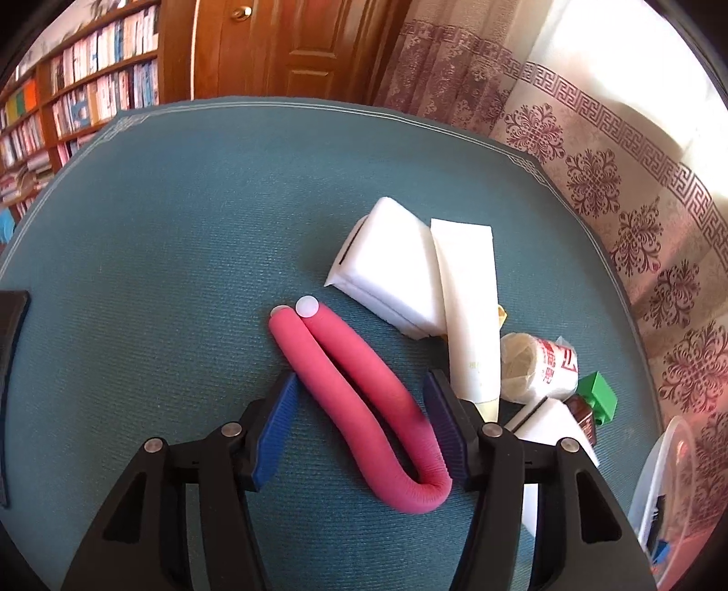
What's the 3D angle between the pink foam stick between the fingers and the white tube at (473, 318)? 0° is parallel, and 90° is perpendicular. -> 36 degrees.
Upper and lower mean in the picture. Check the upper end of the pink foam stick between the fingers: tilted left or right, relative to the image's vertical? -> Left.
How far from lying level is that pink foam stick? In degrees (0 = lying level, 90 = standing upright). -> 2 degrees.
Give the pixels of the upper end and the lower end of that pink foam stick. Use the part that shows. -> (292, 297) and (440, 504)
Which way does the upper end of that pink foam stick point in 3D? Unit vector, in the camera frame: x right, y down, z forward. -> (-0.58, -0.75, 0.32)
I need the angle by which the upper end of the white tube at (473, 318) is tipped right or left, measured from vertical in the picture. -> Left by 3 degrees.
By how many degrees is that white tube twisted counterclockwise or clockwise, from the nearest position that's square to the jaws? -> Counterclockwise by 2 degrees.
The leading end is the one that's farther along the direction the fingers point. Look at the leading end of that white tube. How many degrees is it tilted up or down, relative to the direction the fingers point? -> Up by 67 degrees.
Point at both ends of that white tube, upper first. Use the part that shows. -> (462, 214) and (474, 422)
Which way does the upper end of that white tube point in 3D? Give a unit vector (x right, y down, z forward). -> (-0.02, -0.99, 0.17)
